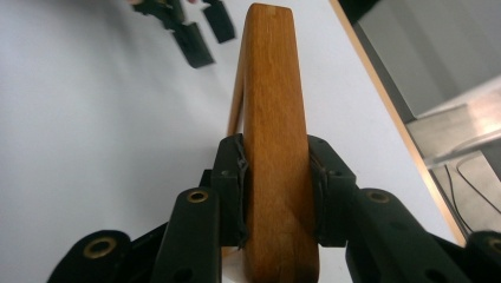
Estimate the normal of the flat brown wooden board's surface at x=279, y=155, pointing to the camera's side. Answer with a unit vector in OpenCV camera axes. (0.19, -0.40, -0.90)
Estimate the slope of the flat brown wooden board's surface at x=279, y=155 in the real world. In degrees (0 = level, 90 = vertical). 15 degrees.
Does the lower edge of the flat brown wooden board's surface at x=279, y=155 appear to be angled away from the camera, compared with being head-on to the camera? No.
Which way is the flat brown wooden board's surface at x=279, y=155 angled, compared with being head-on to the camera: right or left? Right.
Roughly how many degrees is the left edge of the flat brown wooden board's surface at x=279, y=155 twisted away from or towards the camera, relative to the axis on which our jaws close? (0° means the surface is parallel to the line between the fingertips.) Towards the camera by 10 degrees.
